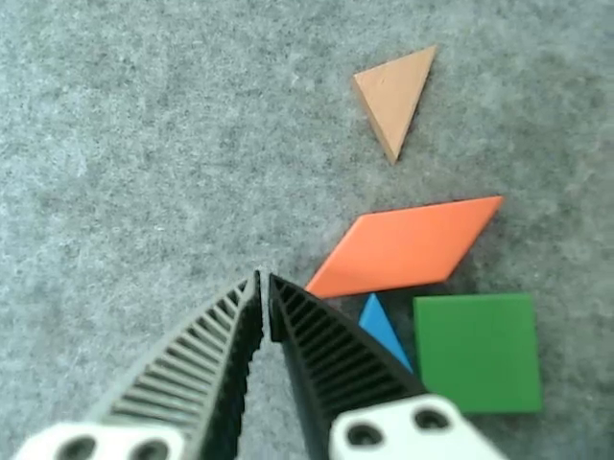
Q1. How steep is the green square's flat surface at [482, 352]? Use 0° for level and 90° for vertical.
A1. 1 degree.

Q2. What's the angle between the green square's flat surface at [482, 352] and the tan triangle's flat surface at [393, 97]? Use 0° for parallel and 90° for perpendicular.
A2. 1 degree.

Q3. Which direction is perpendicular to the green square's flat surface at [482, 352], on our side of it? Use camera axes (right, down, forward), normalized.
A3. [-0.06, -0.18, -0.98]

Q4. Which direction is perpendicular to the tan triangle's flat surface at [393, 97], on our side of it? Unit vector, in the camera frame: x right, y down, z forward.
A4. [-0.06, -0.20, -0.98]

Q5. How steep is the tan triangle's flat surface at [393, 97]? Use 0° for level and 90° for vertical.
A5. 2 degrees.

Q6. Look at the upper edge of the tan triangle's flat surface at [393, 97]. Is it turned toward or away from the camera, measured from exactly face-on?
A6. Away from the camera.

